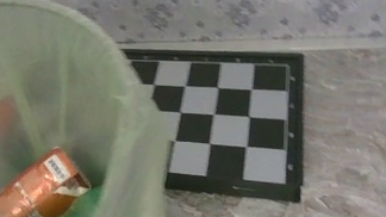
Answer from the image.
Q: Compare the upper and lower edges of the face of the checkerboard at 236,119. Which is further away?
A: Upper.
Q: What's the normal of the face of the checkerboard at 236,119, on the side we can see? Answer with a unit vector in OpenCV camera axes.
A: [-0.10, -0.58, -0.81]
